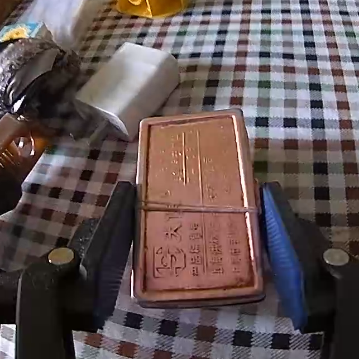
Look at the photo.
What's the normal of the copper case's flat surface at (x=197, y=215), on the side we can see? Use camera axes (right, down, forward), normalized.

x=-0.16, y=-0.45, z=-0.88

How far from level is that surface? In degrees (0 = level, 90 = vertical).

3°

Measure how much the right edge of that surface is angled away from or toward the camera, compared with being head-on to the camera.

toward the camera by 7°

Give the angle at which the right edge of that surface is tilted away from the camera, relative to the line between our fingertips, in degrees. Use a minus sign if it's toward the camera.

-7

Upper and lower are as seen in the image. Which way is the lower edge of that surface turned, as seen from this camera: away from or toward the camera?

toward the camera

